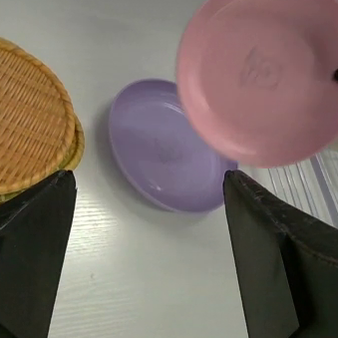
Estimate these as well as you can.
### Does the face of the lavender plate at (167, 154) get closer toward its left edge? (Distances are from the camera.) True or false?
True

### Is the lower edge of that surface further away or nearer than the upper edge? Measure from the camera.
Nearer

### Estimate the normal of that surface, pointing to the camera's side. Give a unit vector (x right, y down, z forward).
[0.49, -0.44, -0.75]

